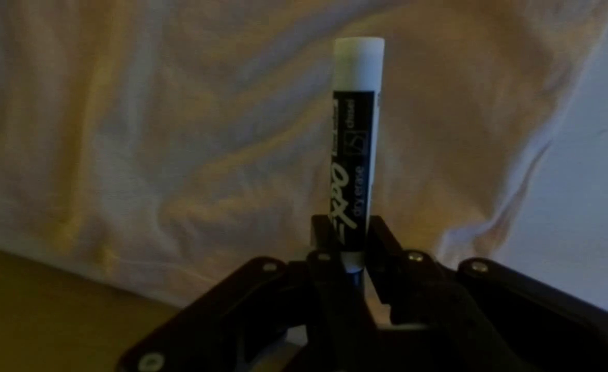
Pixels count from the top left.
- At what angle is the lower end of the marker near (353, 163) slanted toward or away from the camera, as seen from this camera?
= Away from the camera by 17 deg.
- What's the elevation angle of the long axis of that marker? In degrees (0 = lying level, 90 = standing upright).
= 3 deg.
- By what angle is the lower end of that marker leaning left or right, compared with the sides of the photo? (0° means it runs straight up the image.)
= Left by 3 deg.
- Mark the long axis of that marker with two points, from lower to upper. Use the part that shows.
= (347, 283) and (361, 37)
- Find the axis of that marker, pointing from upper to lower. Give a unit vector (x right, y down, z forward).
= x=-0.01, y=0.95, z=0.32
